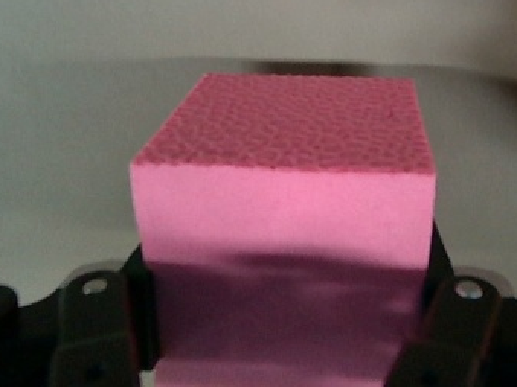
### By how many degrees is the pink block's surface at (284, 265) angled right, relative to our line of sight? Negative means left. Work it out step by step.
Normal (right, down, forward): x=-0.17, y=0.49, z=-0.86
Result: -9

